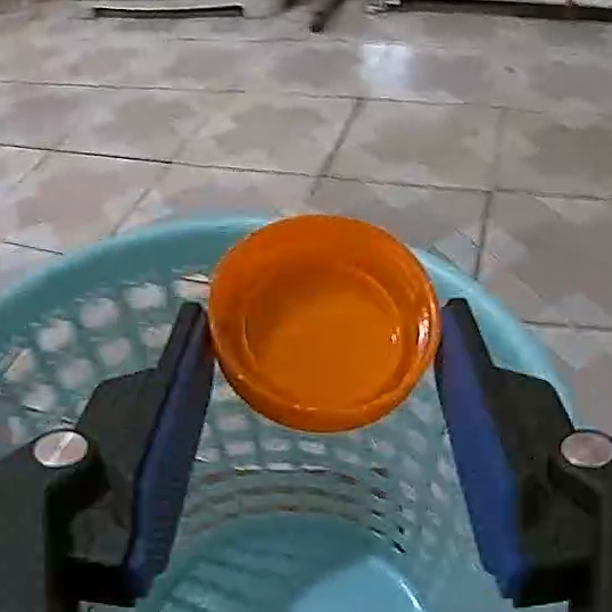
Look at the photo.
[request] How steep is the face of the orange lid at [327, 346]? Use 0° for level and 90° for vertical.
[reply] 17°.
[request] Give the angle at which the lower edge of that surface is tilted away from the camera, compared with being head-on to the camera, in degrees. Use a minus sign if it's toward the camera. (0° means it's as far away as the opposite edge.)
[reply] -27
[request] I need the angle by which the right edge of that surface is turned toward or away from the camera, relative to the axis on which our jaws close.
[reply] Toward by 2°.
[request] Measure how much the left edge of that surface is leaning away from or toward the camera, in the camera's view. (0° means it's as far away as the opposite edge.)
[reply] Away by 1°.
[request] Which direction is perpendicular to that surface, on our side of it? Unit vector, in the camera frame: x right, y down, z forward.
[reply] (-0.04, -0.50, -0.87)
